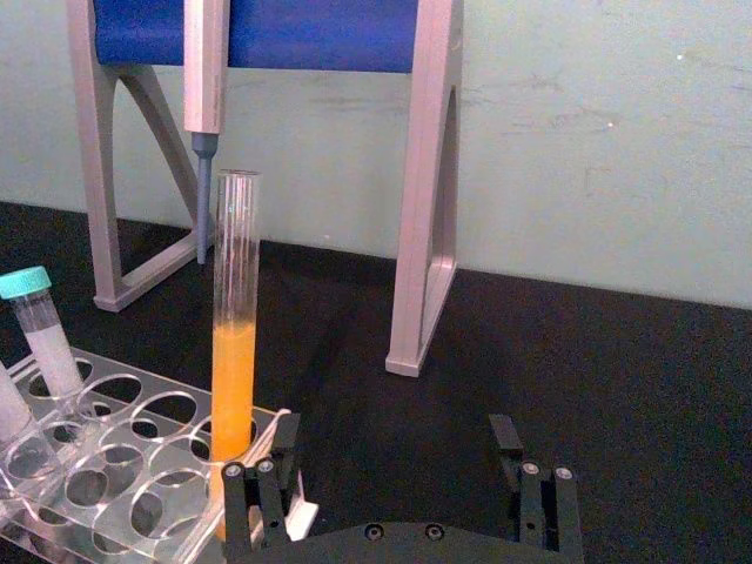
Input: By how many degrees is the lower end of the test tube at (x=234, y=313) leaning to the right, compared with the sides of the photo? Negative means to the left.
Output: -2
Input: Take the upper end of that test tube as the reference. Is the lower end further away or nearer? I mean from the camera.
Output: Further away.
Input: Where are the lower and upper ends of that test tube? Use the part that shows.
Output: (x=230, y=460) and (x=239, y=171)
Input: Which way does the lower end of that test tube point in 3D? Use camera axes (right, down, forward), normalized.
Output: (-0.11, 0.96, 0.25)
